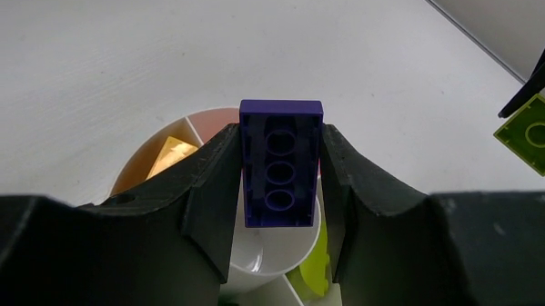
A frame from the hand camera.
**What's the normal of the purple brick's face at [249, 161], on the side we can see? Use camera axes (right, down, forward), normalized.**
(-0.01, 0.58, -0.82)

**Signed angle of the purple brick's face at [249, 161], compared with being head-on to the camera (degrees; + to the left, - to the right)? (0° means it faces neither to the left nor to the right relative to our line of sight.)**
5

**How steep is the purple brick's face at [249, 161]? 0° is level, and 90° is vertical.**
64°.

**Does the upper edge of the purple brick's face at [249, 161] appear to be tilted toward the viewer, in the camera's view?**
Yes.

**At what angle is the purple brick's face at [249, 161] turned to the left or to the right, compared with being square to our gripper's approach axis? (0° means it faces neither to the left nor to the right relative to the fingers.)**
2° right.

